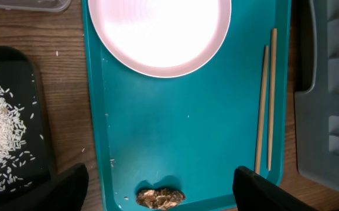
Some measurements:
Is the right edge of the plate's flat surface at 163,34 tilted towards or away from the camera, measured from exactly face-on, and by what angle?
away by 15°
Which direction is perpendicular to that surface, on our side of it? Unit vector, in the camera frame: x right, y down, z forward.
x=0.28, y=0.12, z=-0.95
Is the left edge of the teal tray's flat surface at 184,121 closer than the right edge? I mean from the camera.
yes
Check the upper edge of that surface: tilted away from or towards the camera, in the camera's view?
towards
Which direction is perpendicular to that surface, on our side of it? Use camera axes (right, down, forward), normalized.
x=0.28, y=0.13, z=-0.95
